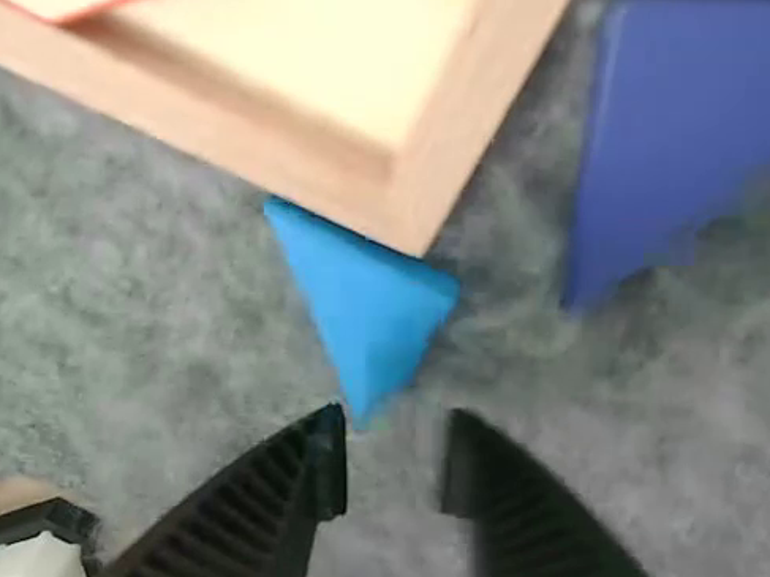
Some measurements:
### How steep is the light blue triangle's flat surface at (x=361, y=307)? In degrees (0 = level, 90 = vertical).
2 degrees

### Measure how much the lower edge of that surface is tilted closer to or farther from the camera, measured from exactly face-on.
32 degrees farther

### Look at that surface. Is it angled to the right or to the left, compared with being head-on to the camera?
Left

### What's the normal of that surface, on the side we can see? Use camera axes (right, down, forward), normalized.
[-0.12, 0.50, -0.86]

